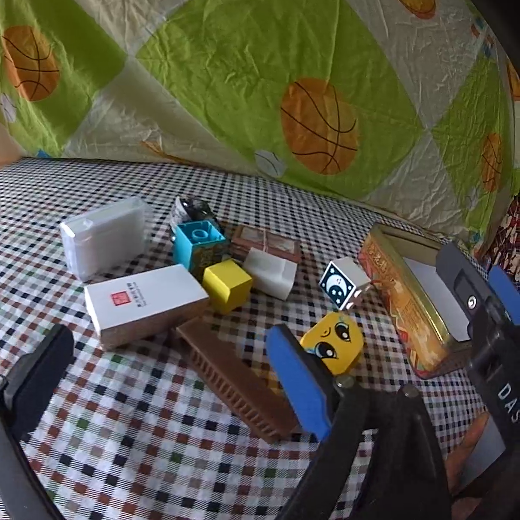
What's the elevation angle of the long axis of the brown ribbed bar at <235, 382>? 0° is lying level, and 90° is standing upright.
0 degrees
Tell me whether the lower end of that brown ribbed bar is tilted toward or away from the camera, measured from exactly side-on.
Toward
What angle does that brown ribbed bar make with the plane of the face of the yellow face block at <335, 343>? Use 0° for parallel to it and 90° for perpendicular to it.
0 degrees
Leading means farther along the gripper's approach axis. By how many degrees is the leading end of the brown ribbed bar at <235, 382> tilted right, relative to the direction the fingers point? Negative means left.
-38
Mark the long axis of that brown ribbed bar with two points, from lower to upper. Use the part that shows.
<290, 437> and <180, 324>
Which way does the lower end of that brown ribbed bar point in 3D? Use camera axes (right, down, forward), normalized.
x=0.75, y=0.54, z=-0.37
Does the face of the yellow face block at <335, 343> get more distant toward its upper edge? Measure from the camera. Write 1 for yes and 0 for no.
1
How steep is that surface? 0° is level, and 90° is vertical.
0 degrees
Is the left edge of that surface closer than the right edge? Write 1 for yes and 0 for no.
1
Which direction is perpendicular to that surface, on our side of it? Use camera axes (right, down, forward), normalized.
x=0.28, y=-0.78, z=-0.56
